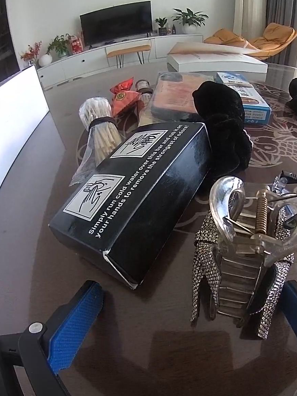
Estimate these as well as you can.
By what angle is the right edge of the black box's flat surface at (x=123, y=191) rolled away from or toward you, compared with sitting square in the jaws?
14 degrees toward

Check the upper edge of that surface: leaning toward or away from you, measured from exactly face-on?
away

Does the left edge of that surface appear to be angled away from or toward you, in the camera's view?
away

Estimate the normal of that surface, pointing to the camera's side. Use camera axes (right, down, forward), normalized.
[-0.36, -0.67, -0.65]

